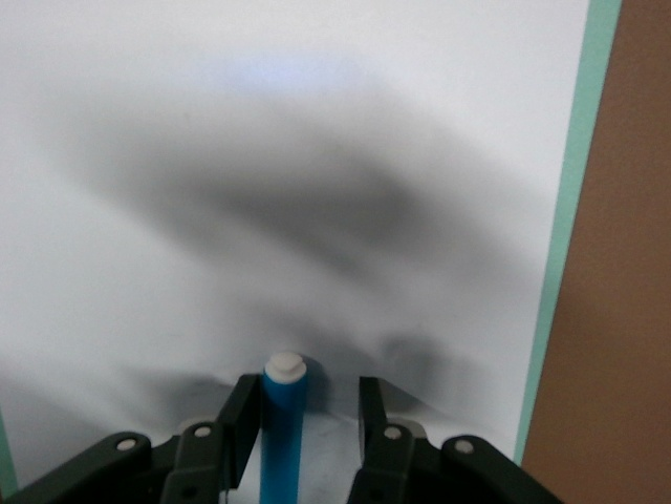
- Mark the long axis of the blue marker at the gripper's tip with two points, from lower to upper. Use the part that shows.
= (279, 503) and (284, 352)
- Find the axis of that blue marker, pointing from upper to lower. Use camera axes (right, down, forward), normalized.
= x=-0.06, y=0.97, z=0.24
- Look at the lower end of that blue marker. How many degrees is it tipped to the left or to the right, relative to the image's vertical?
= left by 2°
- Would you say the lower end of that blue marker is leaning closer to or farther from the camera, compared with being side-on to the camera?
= farther
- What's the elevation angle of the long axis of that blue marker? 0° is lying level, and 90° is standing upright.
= 2°
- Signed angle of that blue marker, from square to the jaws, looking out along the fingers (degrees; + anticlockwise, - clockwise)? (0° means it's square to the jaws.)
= -4
